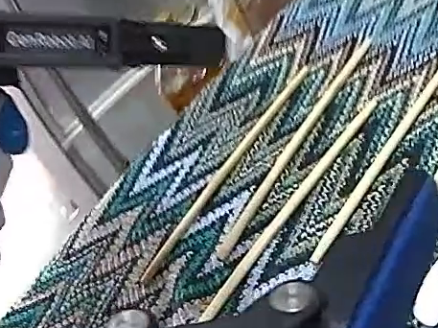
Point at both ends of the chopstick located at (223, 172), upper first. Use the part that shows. (311, 64) and (143, 283)
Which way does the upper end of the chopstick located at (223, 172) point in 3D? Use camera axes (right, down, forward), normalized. (0.62, -0.72, 0.31)
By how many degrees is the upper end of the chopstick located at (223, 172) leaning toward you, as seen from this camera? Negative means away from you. -19
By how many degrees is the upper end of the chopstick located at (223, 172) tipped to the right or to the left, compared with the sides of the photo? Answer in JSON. {"direction": "right", "degrees": 37}
